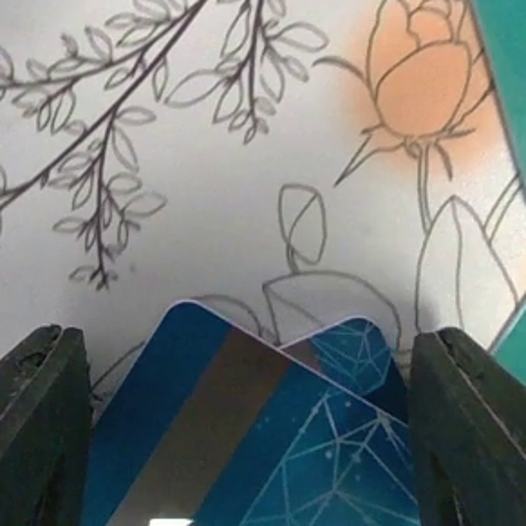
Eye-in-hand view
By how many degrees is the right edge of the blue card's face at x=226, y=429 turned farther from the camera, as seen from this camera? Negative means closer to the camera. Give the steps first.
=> Normal (right, down, forward): (-0.01, 0.25, -0.97)
Result: -4
